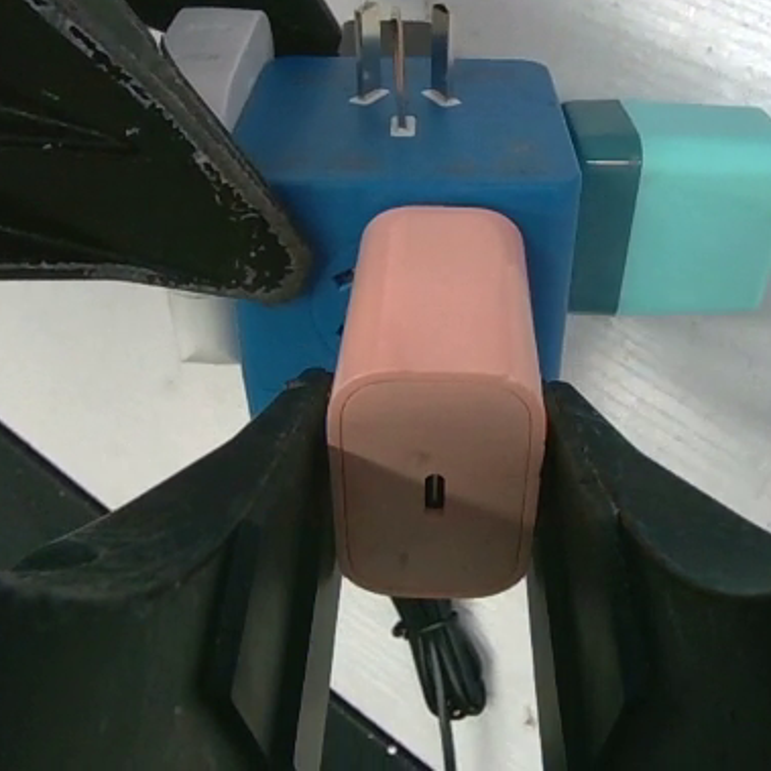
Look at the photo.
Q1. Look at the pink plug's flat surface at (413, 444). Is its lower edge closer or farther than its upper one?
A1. Farther.

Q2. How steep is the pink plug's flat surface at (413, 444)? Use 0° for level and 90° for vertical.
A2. 28 deg.

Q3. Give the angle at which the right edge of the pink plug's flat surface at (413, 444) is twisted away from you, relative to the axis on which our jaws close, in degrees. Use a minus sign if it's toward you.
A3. 0

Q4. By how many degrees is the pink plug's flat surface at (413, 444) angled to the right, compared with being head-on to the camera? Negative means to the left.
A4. -2

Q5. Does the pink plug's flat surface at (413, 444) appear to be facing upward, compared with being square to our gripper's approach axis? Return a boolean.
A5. True

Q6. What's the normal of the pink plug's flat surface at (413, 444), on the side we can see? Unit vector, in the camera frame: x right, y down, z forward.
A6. [-0.06, 0.51, -0.86]

